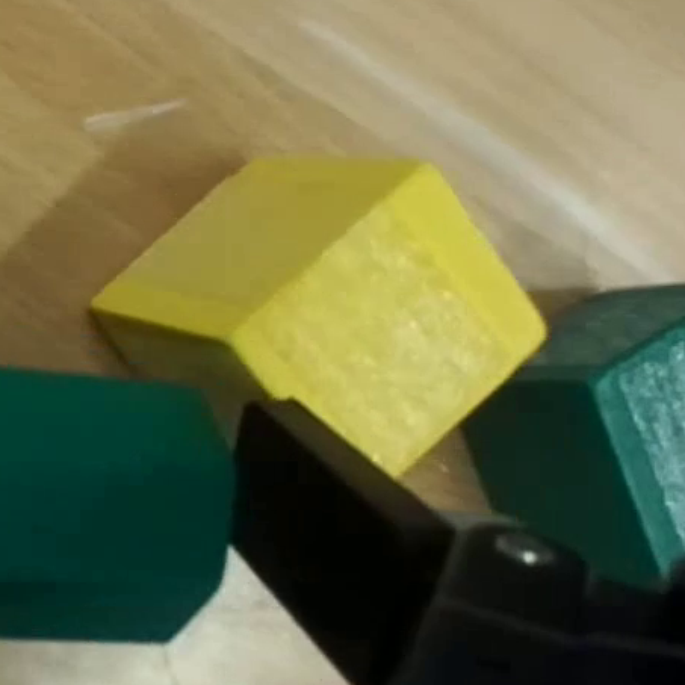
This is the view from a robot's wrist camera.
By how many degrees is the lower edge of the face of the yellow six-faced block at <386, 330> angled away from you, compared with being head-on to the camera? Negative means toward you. -2
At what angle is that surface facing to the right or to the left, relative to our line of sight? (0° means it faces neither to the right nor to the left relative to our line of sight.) 39 degrees right
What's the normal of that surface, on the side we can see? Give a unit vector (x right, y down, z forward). x=0.61, y=-0.02, z=-0.79
